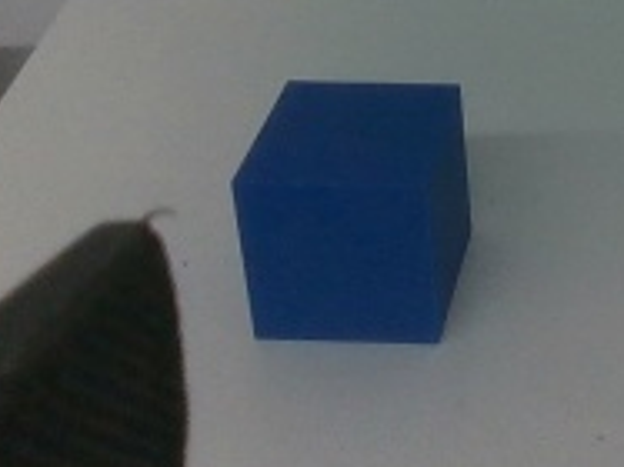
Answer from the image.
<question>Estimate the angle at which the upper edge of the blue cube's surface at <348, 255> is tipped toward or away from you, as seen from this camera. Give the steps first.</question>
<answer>Normal (right, down, forward): [-0.24, 0.65, -0.72]
Result: toward by 43°</answer>
